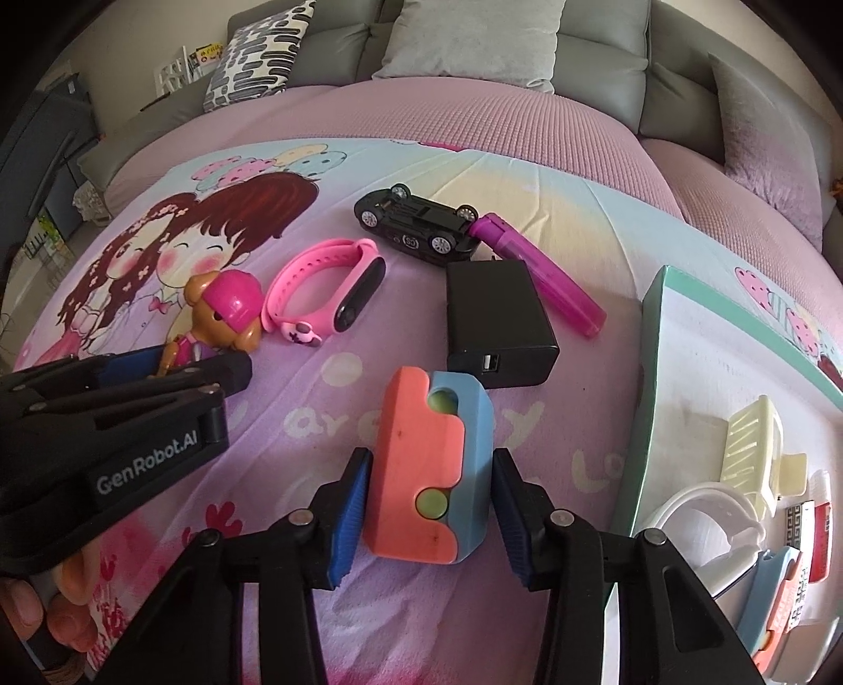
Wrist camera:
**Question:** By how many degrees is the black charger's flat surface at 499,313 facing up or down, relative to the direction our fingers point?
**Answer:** 45 degrees up

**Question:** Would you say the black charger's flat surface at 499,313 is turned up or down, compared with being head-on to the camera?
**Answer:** up

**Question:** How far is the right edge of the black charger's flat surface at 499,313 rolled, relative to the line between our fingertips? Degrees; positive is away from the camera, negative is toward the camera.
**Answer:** -4

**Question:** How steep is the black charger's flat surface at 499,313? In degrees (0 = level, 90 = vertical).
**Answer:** 4 degrees

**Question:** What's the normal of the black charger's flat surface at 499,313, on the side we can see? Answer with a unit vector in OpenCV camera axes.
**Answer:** [-0.07, -0.57, -0.82]

